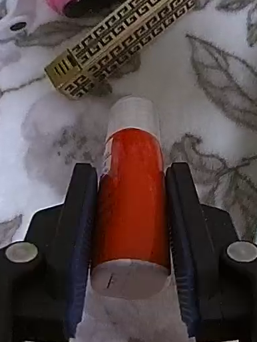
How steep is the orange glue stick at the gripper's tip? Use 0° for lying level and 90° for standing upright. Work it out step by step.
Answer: Ends: lower [129, 299]; upper [136, 96]
Axis, upper to lower (right, down, forward): [-0.04, 0.73, -0.69]
Up: [-0.29, -0.09, -0.95]
Result: 37°
